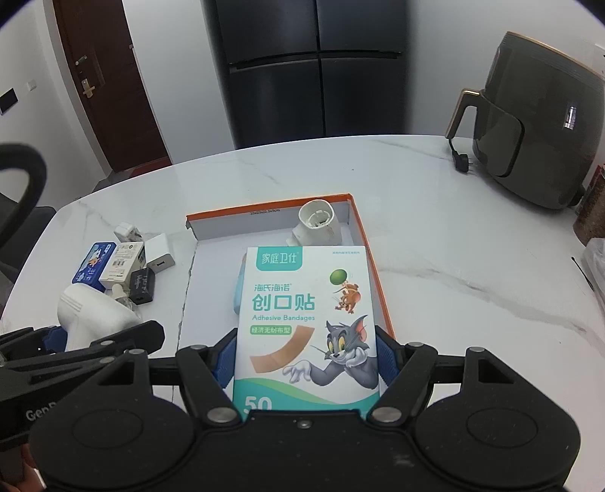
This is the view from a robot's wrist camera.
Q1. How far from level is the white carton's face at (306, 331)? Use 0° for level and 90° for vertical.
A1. 8°

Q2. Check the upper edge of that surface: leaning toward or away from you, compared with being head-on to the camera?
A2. Away

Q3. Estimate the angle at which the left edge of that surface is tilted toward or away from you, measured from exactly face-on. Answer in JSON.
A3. {"direction": "away", "degrees": 1}

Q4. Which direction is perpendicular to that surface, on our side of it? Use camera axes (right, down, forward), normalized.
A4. (-0.03, -0.59, -0.81)

